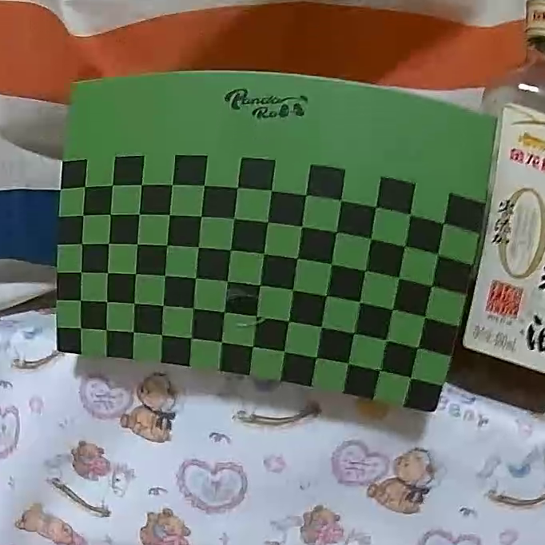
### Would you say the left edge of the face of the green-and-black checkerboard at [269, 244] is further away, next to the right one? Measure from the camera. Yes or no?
Yes

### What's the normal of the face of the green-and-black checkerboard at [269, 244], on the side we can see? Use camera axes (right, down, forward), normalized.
x=-0.14, y=0.08, z=-0.99

